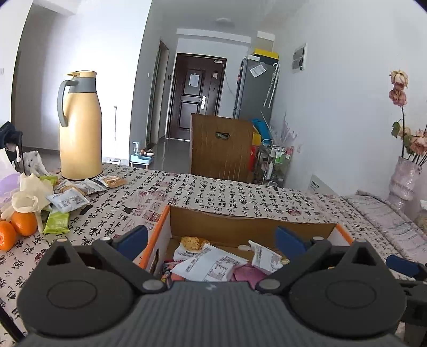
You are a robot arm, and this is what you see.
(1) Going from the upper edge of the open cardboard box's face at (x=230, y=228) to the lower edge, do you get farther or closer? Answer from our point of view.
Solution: Farther
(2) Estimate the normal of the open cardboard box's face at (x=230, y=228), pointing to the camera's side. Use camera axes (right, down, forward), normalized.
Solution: (-0.02, 0.36, -0.93)
